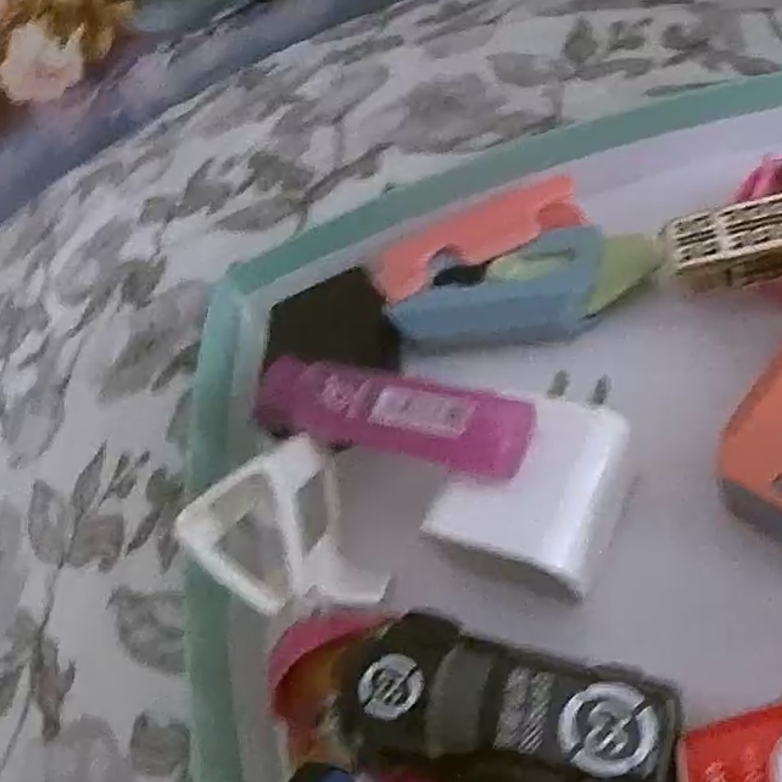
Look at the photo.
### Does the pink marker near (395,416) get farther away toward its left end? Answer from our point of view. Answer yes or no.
yes

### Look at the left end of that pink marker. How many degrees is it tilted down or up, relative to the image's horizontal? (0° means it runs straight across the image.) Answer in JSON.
{"direction": "up", "degrees": 12}

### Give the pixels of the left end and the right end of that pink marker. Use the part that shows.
(258,388) and (532,447)

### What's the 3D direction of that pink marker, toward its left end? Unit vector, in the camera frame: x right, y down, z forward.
x=-0.81, y=-0.17, z=0.55

